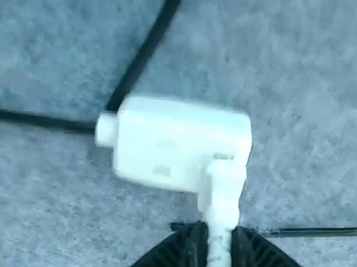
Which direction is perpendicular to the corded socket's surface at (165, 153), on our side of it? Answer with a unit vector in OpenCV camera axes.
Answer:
x=-0.17, y=0.47, z=-0.87
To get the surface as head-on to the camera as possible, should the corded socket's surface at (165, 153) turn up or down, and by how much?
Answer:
Turn it up by 31 deg
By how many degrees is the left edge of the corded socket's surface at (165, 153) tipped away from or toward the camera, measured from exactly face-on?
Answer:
Away by 13 deg
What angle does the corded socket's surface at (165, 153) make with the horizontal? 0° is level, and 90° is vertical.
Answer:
5 deg
